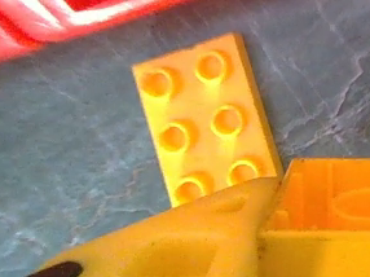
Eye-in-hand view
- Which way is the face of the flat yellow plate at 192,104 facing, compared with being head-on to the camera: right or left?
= left
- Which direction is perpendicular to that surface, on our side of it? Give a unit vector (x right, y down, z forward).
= [-0.33, 0.14, -0.93]
